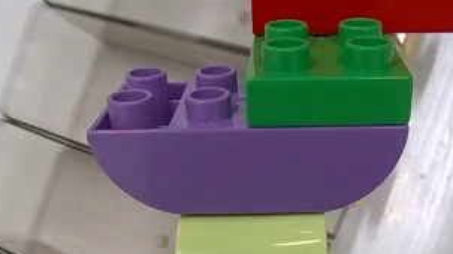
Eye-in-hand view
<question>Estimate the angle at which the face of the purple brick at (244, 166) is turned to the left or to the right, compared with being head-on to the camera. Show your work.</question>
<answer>Normal (right, down, forward): [-0.09, 0.34, -0.93]
Result: 4° left</answer>
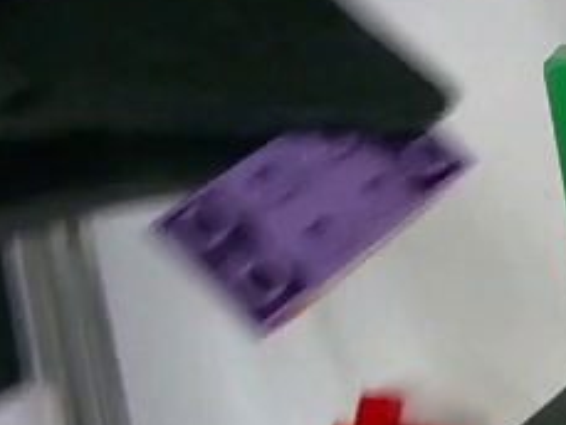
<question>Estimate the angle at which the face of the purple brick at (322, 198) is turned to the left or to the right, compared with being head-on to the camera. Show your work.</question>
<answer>Normal (right, down, forward): [0.07, -0.29, -0.95]
Result: 6° right</answer>
